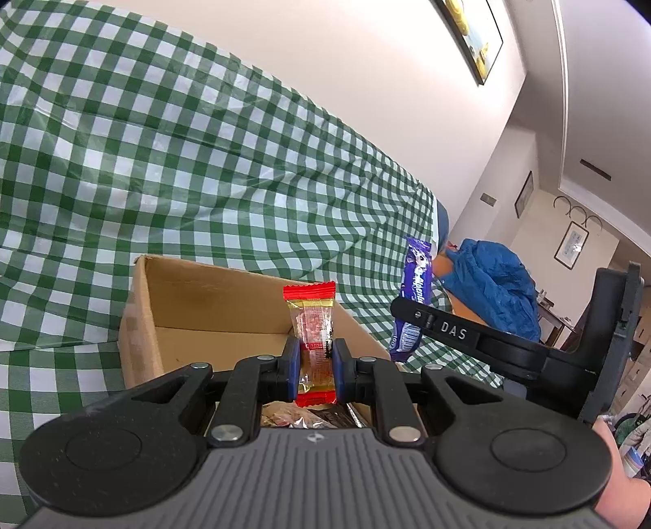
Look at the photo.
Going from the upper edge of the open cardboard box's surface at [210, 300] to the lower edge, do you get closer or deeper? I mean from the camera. deeper
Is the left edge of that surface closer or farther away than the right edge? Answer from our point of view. closer
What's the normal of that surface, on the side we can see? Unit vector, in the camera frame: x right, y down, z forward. [0.54, 0.54, -0.65]
